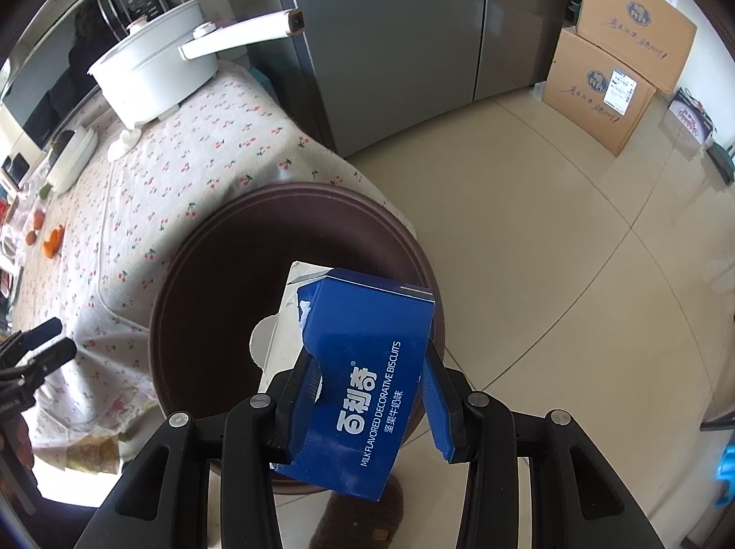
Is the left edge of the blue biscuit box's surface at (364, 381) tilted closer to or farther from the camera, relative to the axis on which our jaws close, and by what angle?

farther from the camera by 1°

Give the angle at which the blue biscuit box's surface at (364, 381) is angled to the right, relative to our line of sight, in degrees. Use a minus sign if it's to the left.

-2

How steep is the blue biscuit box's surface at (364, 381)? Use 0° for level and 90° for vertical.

6°

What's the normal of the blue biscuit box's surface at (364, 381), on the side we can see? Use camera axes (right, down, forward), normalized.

[-0.02, -0.30, -0.95]

